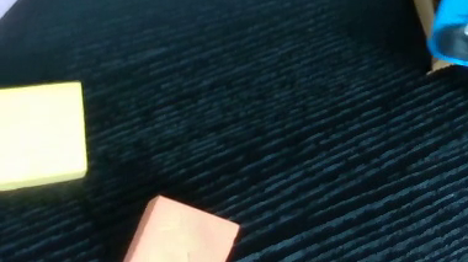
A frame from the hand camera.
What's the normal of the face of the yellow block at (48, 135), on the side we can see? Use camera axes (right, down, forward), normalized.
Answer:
(0.17, -0.08, -0.98)
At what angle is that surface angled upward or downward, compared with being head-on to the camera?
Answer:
5° upward.
